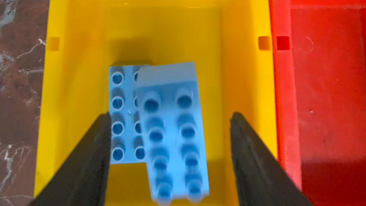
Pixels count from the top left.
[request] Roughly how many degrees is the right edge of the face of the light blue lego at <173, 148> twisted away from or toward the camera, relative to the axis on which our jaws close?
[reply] away by 3 degrees
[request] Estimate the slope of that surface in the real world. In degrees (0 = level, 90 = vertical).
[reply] 5 degrees
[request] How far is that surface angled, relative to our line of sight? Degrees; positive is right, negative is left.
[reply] 5
